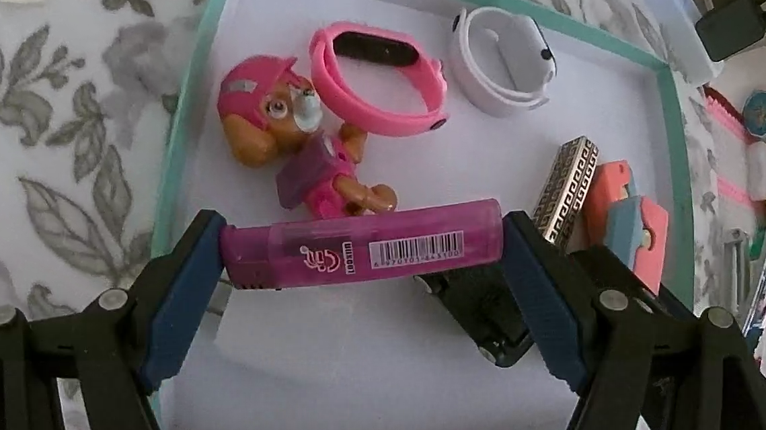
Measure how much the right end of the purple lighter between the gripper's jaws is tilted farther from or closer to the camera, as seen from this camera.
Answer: 0°.
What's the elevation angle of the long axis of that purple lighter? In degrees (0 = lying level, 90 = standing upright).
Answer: 16°.
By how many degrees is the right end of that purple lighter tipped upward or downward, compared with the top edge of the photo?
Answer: Up by 7°.
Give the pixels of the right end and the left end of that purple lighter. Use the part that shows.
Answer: (503, 225) and (221, 261)
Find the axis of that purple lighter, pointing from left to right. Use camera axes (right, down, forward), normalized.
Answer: (0.99, -0.14, 0.06)
